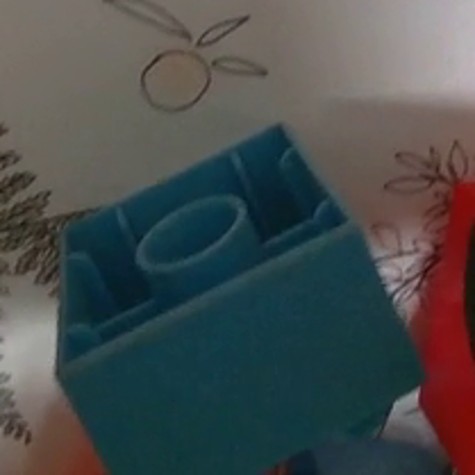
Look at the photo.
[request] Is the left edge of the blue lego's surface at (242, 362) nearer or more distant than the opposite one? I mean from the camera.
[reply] nearer
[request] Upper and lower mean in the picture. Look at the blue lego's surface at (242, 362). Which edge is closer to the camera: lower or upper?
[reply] upper
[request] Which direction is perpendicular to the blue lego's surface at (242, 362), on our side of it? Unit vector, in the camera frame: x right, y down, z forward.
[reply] [0.16, 0.39, -0.91]
